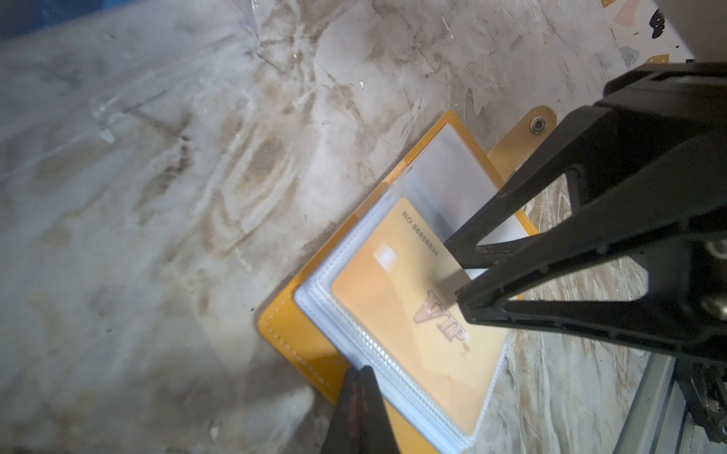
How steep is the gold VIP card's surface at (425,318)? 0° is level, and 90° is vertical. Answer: 1°.
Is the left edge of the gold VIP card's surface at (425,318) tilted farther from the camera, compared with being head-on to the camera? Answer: No.
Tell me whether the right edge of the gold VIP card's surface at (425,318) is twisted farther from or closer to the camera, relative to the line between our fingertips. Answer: Farther.
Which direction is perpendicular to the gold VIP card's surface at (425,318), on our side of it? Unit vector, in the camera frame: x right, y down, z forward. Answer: (0.47, -0.26, -0.85)
